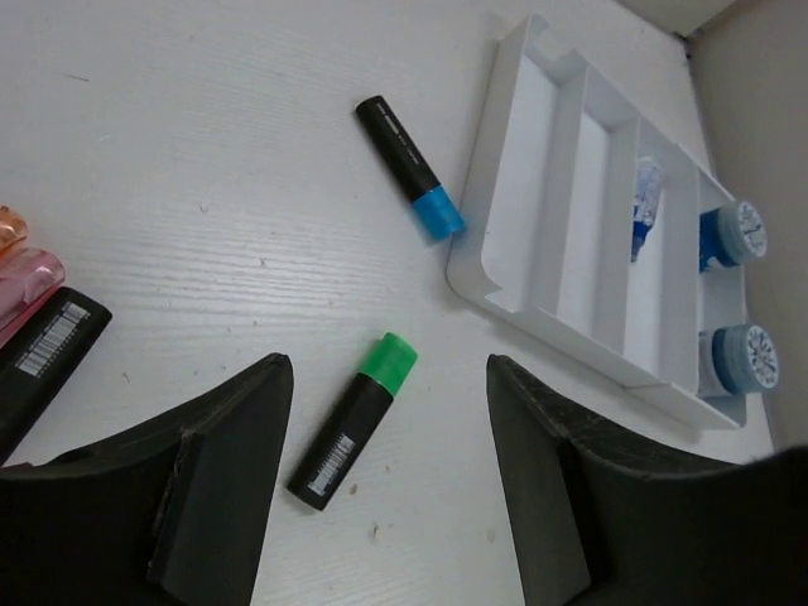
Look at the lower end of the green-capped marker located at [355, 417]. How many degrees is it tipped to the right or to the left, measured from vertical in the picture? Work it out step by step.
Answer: Ends: lower [303, 501]; upper [403, 339]
Result: Left by 32°.
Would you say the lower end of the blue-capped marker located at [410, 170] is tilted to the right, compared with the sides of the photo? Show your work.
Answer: Ends: lower [451, 236]; upper [366, 99]
Result: Yes.
